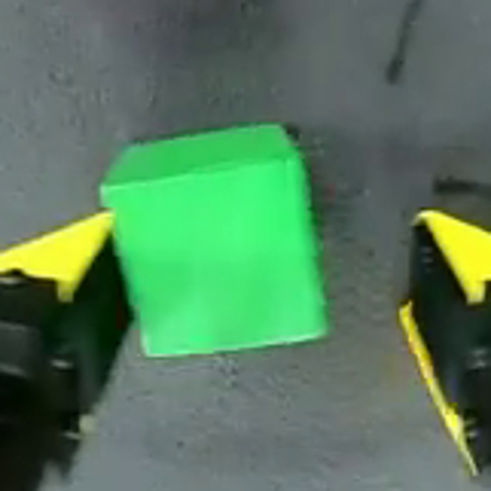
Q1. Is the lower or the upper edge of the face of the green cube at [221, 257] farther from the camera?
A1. lower

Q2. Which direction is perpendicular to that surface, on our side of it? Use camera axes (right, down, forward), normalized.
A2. (0.01, 0.35, -0.94)

